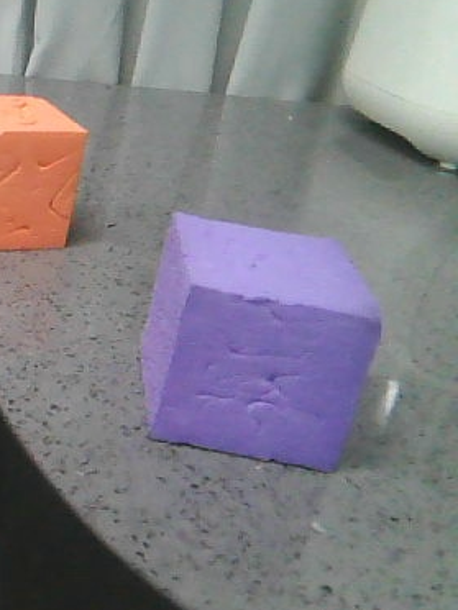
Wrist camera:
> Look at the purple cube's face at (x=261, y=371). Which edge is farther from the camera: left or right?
Right.
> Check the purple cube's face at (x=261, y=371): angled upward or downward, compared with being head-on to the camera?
Down.
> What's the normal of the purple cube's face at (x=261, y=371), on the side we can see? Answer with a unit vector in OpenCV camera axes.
x=0.14, y=0.46, z=-0.88
